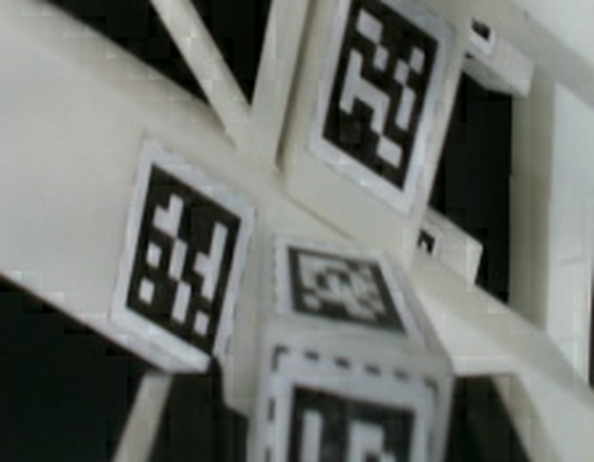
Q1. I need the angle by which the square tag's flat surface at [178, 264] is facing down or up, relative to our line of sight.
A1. 19 degrees down.

